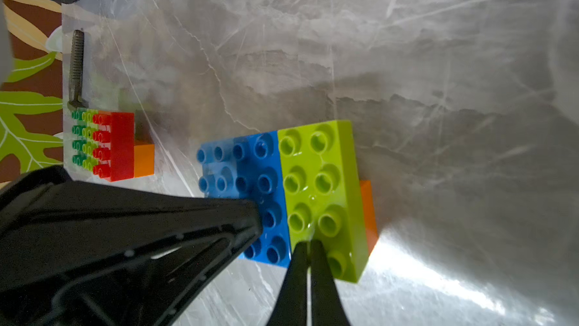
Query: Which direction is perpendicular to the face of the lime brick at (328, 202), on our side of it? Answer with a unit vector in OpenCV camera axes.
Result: [-0.53, 0.11, -0.84]
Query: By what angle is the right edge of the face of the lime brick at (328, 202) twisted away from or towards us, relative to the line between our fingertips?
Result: towards by 27 degrees
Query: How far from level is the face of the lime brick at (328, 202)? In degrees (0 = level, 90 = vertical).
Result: 4 degrees
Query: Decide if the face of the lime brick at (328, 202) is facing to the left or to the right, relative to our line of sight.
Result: left
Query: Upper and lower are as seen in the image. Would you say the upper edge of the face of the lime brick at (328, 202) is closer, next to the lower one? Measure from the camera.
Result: yes
